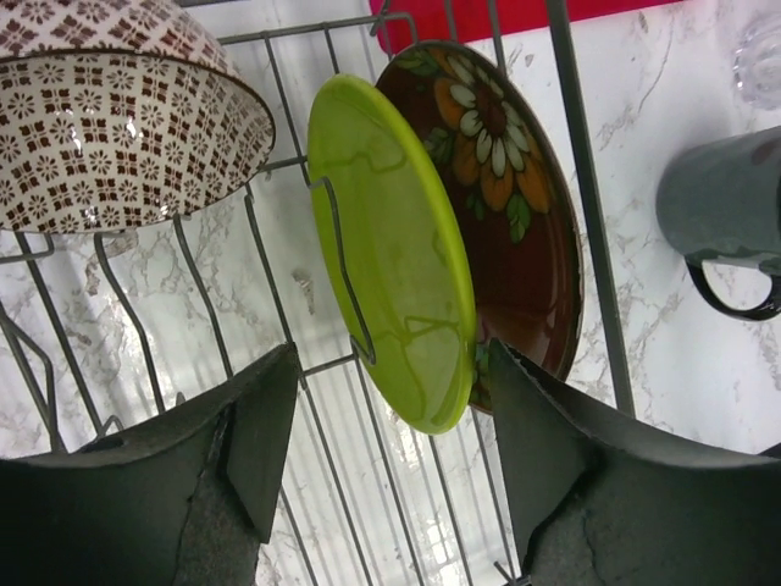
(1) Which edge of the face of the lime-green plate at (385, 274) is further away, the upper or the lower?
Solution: The lower edge
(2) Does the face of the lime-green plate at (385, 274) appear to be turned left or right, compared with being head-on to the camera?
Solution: Left
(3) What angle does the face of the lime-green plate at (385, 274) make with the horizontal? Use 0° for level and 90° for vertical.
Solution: 84 deg
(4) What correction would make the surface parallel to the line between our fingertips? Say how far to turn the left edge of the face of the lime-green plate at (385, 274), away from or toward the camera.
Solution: Turn it 63 deg toward the camera
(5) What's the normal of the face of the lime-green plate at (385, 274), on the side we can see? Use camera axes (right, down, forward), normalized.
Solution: x=-0.89, y=0.29, z=-0.34
